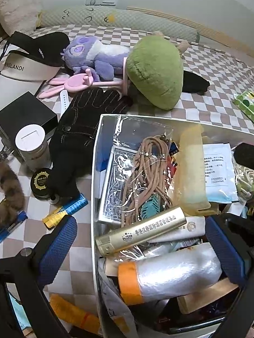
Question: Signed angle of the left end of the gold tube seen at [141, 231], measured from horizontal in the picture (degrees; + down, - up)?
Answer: 22

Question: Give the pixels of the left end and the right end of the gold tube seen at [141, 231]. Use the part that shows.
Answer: [97, 248] and [183, 212]

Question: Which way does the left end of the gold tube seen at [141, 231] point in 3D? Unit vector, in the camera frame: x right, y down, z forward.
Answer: [-0.92, 0.38, -0.02]

